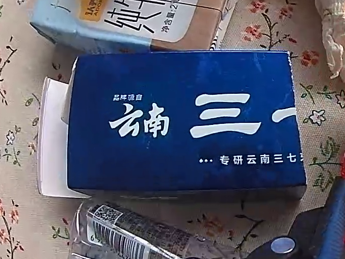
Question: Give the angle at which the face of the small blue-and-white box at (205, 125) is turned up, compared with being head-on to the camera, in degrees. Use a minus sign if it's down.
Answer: 9

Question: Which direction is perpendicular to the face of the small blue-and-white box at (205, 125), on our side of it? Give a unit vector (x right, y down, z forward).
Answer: (-0.22, -0.15, -0.96)

